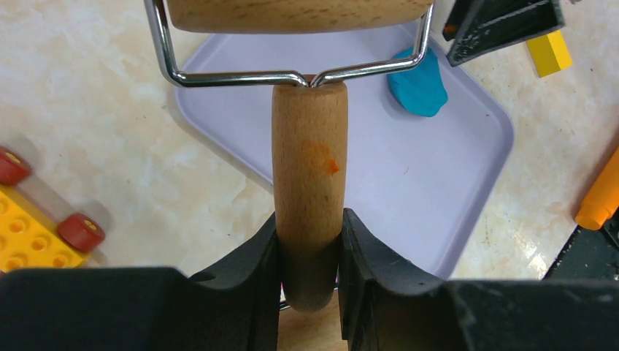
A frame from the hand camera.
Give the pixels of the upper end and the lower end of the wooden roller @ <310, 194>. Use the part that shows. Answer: <312, 82> and <307, 311>
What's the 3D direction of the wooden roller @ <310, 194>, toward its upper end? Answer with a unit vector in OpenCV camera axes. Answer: [0.02, -0.91, -0.40]
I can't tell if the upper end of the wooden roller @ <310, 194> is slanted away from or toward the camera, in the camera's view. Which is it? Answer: toward the camera
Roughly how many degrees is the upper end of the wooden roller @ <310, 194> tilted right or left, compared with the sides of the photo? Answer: right by 1 deg
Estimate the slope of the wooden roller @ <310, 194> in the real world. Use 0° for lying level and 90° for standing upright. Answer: 28 deg
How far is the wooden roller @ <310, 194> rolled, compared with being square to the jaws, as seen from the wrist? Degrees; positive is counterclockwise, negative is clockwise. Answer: -1
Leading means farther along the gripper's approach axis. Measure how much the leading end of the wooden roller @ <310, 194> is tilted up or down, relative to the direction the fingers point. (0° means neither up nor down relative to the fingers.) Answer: up by 64 deg
